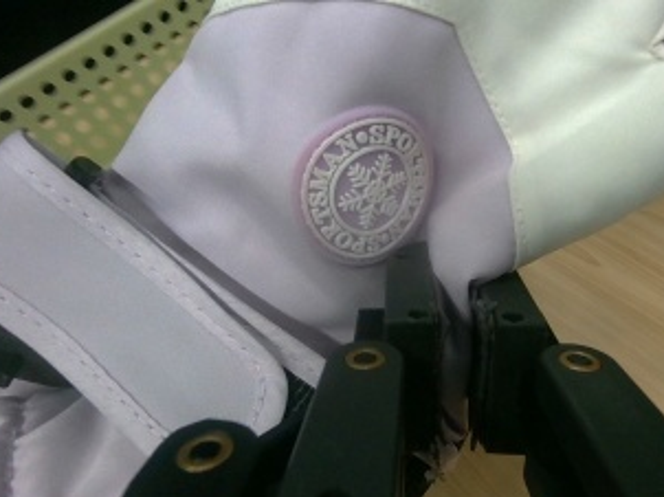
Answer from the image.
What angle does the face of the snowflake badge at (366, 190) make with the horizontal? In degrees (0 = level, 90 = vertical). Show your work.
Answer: Normal (right, down, forward): x=0.06, y=0.46, z=-0.89
Up: x=-0.21, y=-0.52, z=-0.83
Result: 61°
